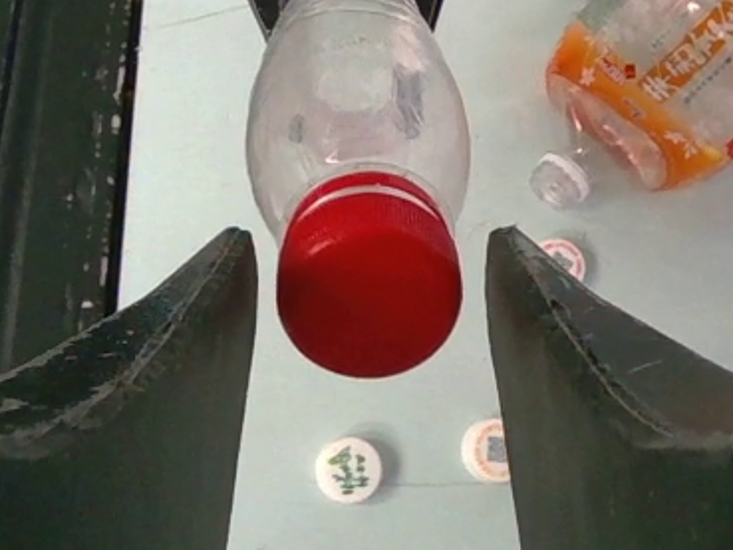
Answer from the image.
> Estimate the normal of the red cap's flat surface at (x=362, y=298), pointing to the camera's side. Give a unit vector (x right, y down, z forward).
x=0.04, y=0.50, z=-0.86
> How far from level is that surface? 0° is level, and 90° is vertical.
43°
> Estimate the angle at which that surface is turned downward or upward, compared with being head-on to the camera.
32° downward
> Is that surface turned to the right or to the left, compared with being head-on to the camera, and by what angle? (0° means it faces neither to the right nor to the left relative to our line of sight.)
3° to the right
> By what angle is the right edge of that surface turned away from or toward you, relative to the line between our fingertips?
3° away from me
